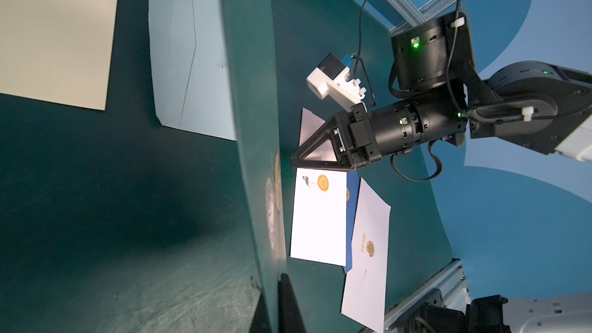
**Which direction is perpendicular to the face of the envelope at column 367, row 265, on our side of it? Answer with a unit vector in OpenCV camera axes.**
[0.66, -0.20, -0.72]

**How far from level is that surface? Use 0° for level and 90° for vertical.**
0 deg.

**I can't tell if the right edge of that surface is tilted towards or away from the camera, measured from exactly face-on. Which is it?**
Away.

